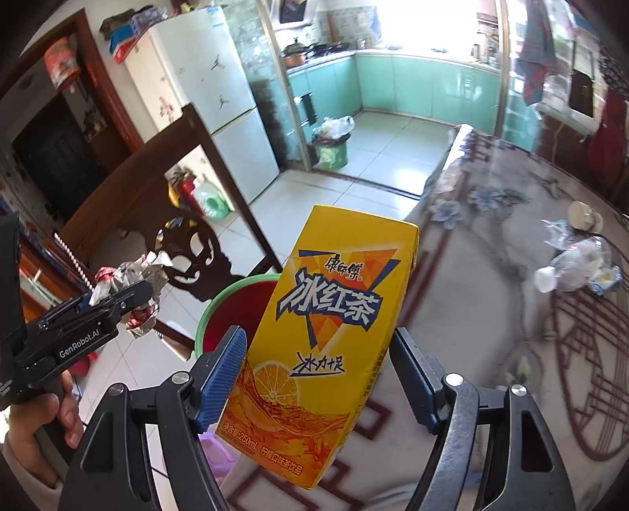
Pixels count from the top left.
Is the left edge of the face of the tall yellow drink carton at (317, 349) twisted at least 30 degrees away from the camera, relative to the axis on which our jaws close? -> no
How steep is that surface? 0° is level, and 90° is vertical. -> 16 degrees
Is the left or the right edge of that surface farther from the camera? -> the left edge
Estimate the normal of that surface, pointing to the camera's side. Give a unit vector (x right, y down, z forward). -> (-0.28, -0.36, -0.89)
